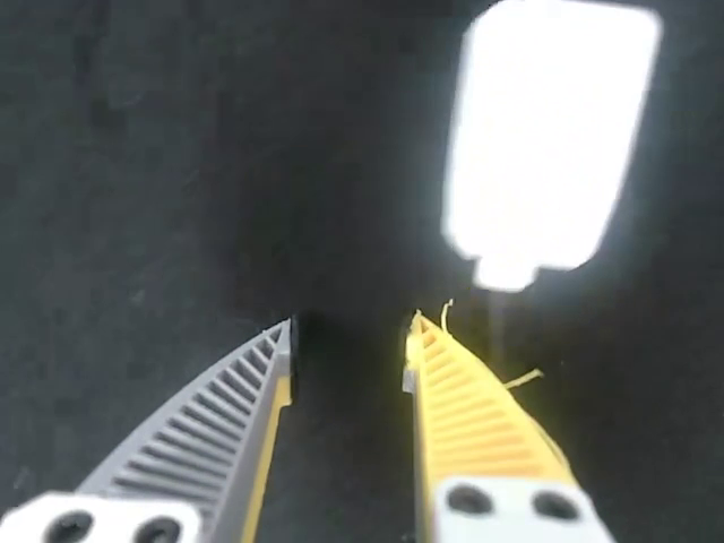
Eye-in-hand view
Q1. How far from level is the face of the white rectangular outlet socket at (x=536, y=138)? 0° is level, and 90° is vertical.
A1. 0 degrees

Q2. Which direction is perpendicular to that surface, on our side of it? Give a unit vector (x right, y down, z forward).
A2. x=0.05, y=0.19, z=-0.98

